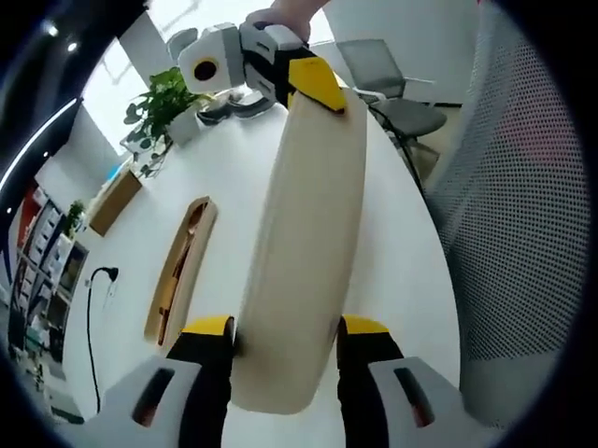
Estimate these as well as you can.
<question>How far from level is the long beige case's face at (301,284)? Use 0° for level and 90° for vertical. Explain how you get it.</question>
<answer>Normal (right, down, forward): x=0.19, y=-0.20, z=-0.96
Up: x=-0.30, y=-0.59, z=-0.75
Result: 38 degrees</answer>
